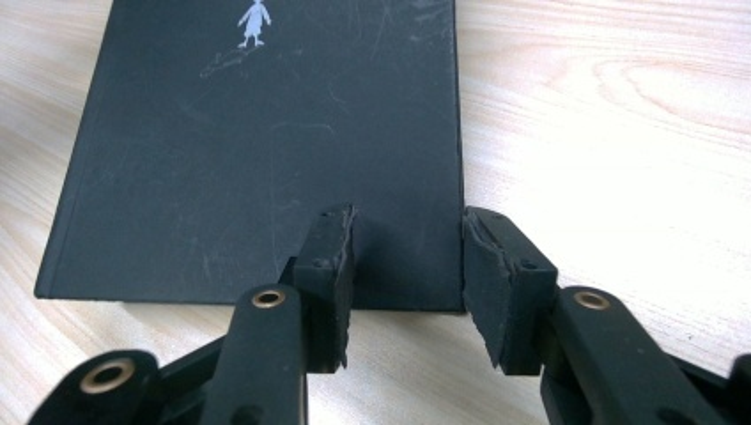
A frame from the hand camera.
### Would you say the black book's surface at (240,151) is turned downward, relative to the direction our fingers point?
No.

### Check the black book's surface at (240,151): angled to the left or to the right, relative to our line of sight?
Left.

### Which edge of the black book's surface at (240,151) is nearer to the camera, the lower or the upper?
Lower.

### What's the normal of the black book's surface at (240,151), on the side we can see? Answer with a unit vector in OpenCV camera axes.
x=-0.13, y=-0.29, z=-0.95

